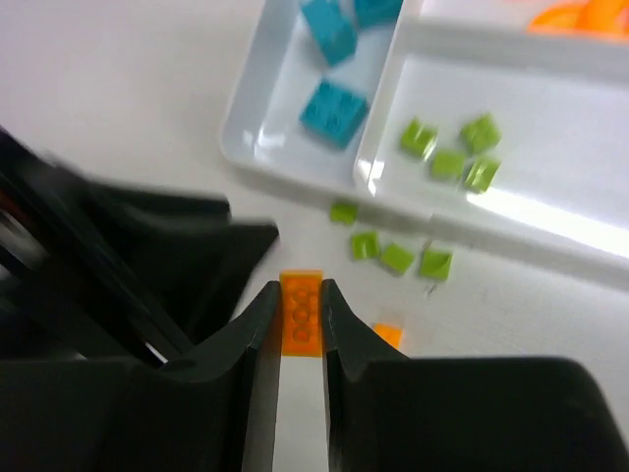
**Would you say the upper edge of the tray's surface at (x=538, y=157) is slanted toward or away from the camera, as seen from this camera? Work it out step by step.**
Normal (right, down, forward): (-0.31, -0.08, -0.95)
Result: Away from the camera.

